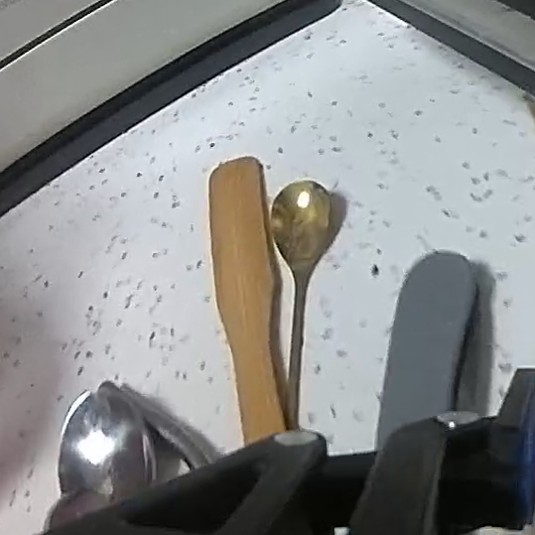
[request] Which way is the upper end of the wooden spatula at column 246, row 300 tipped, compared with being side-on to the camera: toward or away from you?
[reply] away from me
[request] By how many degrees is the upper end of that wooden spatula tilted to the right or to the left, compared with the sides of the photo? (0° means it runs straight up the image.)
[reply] 6 degrees to the left
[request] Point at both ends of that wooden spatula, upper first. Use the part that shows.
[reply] column 236, row 158 and column 265, row 441
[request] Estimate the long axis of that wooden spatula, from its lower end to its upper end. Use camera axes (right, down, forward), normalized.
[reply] (-0.08, -0.68, 0.72)
